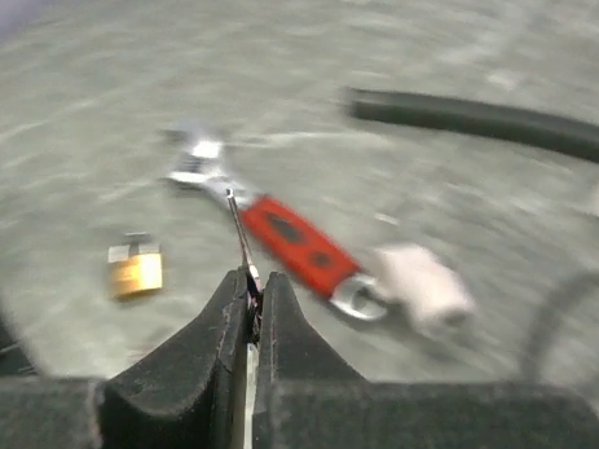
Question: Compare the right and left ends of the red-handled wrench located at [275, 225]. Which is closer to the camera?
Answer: right

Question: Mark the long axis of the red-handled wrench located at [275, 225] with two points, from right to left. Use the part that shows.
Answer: [382, 317] and [167, 133]

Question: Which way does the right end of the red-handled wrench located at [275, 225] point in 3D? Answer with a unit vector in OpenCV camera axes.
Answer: x=0.67, y=0.55, z=-0.51

